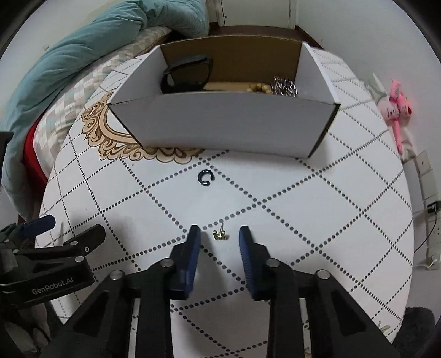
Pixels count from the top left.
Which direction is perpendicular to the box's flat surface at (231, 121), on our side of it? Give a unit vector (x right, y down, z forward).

(-0.15, 0.92, -0.37)

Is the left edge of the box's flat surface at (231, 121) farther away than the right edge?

yes

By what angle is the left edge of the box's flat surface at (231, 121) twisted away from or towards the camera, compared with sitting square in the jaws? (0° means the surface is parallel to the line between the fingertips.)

away from the camera by 9°

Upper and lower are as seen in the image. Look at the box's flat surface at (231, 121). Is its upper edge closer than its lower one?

yes

